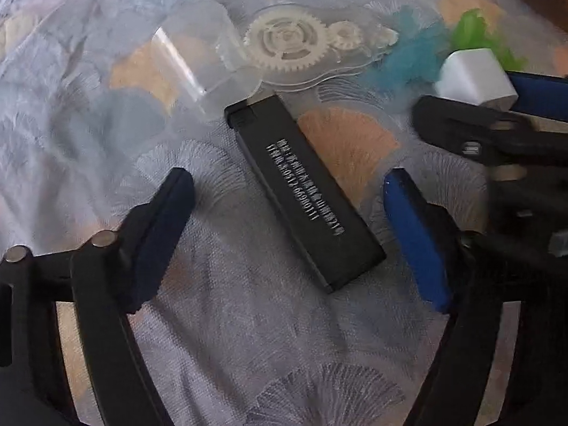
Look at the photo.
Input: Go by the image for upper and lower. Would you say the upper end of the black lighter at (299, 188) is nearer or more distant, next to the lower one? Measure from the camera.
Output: more distant
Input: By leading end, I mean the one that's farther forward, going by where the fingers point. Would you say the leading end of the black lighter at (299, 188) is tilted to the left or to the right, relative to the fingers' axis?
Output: left
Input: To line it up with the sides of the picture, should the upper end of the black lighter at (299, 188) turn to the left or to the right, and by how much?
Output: turn it 31 degrees right
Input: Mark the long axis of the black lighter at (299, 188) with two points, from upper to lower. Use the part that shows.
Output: (246, 96) and (355, 278)
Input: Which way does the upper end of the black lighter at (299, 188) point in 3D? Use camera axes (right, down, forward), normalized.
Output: (-0.47, -0.85, 0.24)
